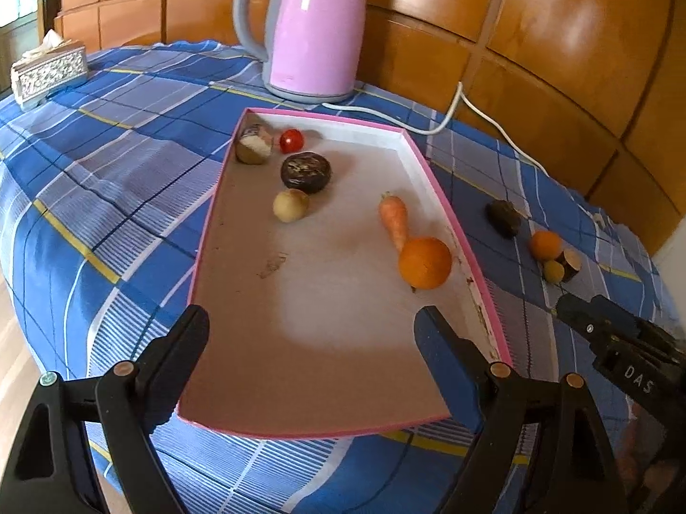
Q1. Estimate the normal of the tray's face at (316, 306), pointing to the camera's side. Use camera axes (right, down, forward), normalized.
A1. x=0.24, y=-0.60, z=-0.76

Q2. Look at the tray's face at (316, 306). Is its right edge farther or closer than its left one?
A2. farther

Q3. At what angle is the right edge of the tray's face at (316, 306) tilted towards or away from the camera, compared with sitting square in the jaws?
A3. 8 degrees away from the camera

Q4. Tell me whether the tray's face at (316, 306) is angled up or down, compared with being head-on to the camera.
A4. up

